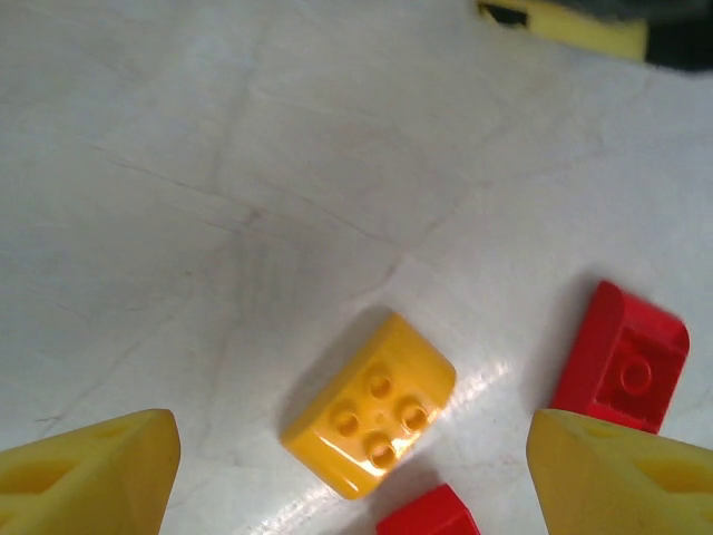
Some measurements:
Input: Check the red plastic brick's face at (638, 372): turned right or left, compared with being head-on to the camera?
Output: right
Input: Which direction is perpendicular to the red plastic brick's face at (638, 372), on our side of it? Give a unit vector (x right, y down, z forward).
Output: [0.12, -0.03, -0.99]
